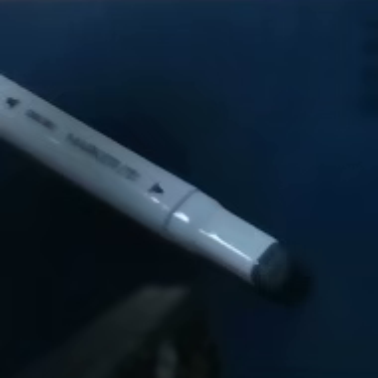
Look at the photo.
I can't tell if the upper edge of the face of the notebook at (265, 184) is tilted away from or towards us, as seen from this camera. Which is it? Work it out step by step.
Normal (right, down, forward): x=-0.22, y=-0.52, z=-0.83
Result: Away.
